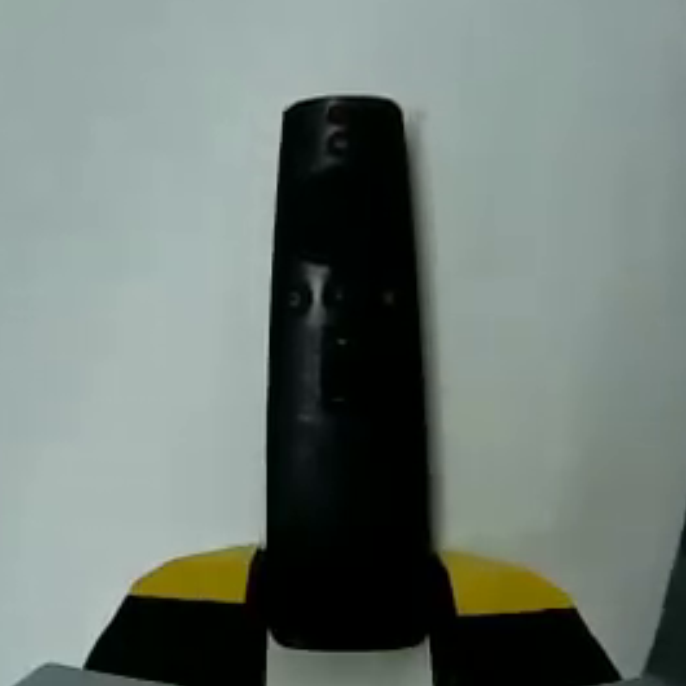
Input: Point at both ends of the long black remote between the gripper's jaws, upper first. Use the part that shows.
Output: x=341, y=97 and x=357, y=649
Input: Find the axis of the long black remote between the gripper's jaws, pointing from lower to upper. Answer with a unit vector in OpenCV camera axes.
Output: [-0.02, -0.98, 0.21]
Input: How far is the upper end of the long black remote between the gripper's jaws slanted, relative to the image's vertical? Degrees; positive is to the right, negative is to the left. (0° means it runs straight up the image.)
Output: -2
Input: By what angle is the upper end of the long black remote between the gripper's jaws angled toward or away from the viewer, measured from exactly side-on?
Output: away by 12°
